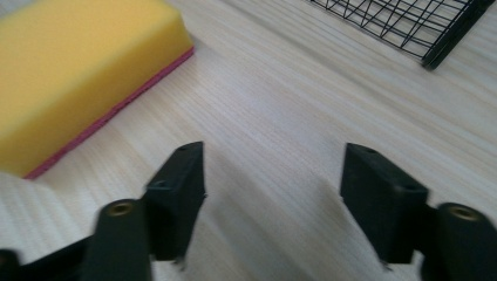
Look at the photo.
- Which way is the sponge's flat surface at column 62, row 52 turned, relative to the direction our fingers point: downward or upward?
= upward
